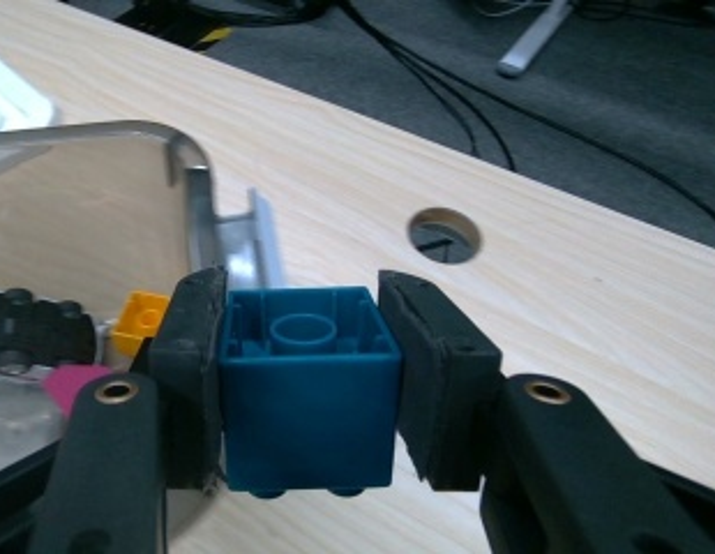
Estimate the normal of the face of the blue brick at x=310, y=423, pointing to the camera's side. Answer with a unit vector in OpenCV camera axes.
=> [0.19, 0.30, -0.94]
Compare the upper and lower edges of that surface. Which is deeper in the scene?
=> the lower edge
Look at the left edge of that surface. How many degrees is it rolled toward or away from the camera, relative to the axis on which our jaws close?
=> 0°
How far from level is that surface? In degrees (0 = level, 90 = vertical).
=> 52°
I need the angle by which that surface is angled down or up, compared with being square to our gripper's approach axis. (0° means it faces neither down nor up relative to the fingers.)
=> up by 1°
